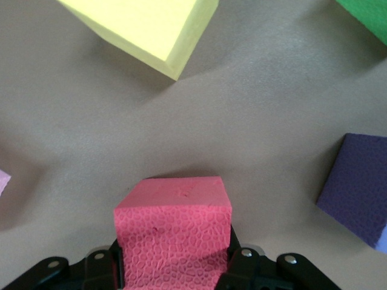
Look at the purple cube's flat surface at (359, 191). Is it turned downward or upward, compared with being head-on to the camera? Up.
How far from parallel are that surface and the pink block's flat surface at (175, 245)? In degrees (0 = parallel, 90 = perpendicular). 89°.
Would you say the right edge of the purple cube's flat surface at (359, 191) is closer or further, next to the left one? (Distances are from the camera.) Closer.
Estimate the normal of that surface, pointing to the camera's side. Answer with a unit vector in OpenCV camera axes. x=-0.94, y=-0.34, z=-0.03
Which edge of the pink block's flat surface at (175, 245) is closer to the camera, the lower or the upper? Upper.
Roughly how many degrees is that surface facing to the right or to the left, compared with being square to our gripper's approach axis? 2° left.
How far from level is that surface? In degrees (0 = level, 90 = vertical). 0°.
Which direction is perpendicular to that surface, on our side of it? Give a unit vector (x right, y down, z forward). x=-0.02, y=0.11, z=-0.99
